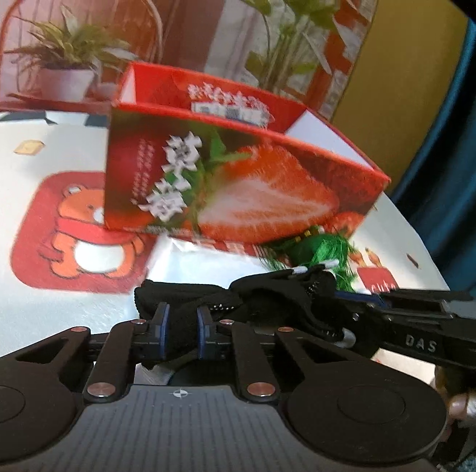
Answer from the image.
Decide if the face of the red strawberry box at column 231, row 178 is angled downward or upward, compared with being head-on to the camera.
down
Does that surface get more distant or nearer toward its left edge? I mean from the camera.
nearer
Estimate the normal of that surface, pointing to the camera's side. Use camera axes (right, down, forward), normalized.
(0.22, 0.70, -0.68)
